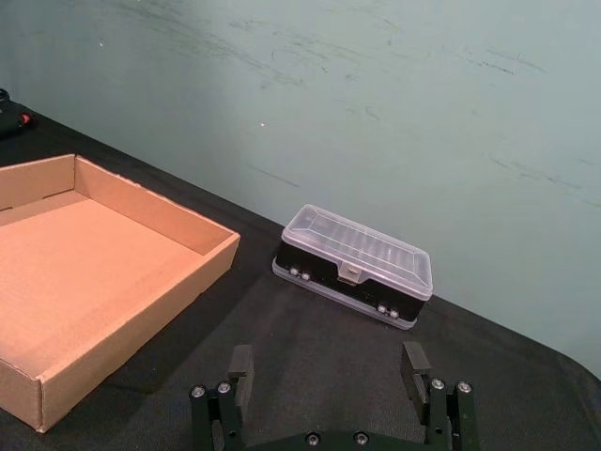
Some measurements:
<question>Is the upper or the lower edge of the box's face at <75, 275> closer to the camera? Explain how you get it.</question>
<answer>Normal (right, down, forward): [0.31, -0.84, -0.43]
Result: lower</answer>
